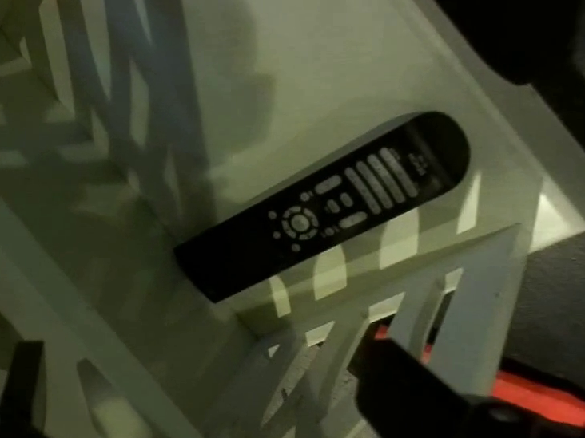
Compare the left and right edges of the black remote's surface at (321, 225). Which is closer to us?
Right
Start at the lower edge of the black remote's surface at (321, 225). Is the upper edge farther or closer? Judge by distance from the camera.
Closer
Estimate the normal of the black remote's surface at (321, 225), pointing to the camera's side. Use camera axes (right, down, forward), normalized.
[-0.41, 0.40, -0.82]
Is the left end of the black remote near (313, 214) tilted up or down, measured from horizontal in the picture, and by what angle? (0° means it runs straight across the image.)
Down by 28 degrees
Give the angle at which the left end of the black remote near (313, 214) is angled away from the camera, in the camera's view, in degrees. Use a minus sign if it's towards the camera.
34
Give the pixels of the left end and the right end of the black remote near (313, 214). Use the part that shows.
(188, 280) and (464, 134)
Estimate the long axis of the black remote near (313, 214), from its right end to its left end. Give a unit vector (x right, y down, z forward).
[-0.72, 0.40, 0.56]
